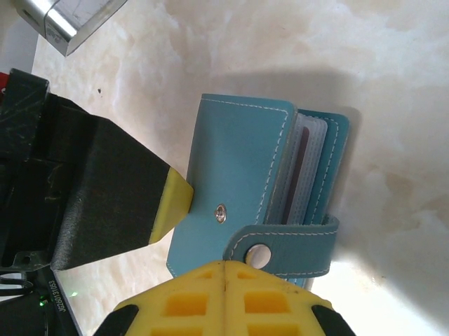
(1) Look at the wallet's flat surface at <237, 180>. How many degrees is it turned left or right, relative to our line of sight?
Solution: 48° left
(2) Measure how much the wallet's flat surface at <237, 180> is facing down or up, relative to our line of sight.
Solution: 5° up
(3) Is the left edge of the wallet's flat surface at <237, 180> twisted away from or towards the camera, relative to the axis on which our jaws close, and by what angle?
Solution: 50° away
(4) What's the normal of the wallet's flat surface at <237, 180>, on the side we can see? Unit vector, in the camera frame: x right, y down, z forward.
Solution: [-0.77, -0.09, -0.63]
